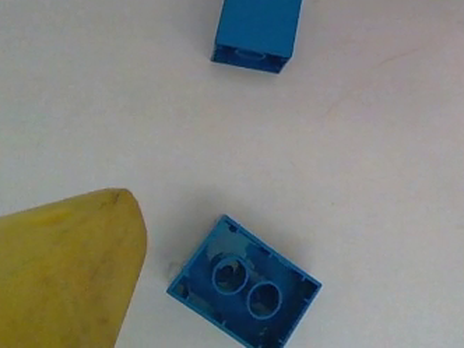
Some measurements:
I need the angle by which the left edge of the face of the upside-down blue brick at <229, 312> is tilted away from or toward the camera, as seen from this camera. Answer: 0 degrees
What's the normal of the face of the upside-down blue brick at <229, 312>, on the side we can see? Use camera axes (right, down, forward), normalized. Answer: [-0.01, -0.11, -0.99]
